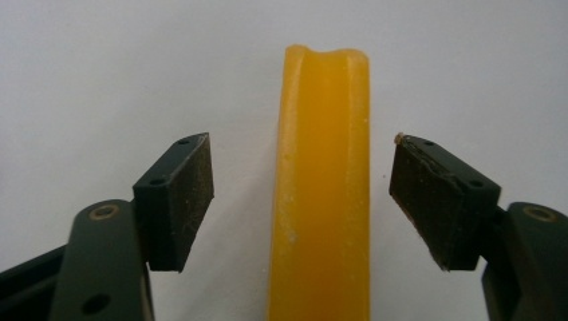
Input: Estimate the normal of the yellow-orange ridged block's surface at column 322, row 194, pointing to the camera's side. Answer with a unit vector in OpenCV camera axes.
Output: (0.03, -0.22, -0.97)
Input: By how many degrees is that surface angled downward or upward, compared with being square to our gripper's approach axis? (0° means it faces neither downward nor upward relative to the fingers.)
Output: Up by 30 degrees.
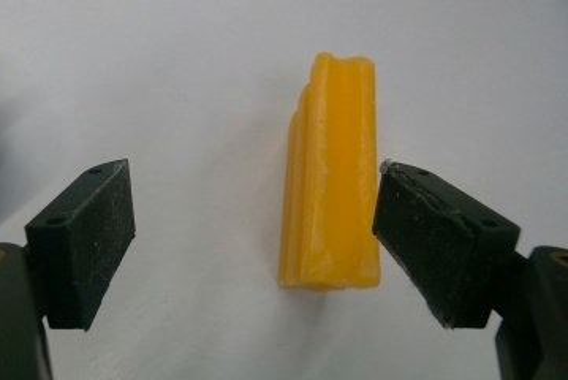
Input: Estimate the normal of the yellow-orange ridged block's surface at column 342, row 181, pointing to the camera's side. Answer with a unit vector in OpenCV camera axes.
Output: (0.13, -0.33, -0.93)
